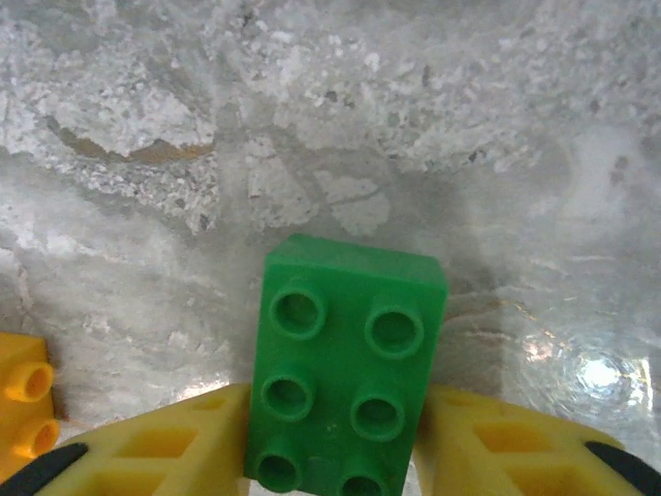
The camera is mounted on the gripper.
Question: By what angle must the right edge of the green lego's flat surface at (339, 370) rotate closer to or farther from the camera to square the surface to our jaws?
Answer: turn it farther from the camera by 7 deg

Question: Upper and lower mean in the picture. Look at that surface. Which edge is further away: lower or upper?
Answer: lower

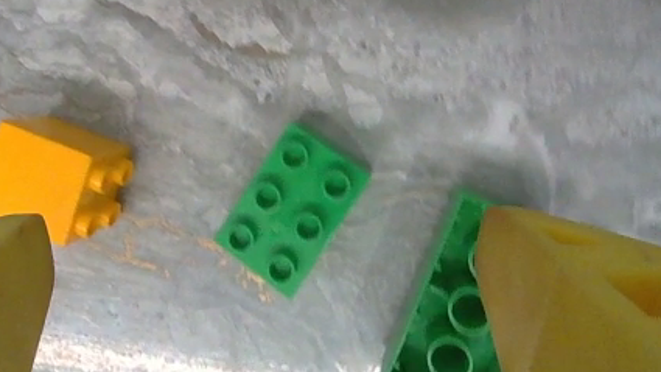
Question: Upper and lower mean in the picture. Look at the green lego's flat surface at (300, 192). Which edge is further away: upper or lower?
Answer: lower

